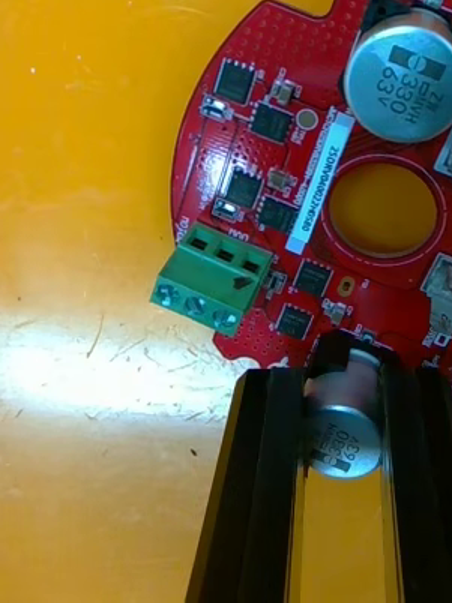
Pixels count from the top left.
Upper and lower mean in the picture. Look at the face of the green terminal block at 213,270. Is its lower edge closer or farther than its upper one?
closer
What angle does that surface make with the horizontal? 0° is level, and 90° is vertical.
58°
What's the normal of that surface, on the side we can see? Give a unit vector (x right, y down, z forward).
(0.15, -0.42, -0.89)
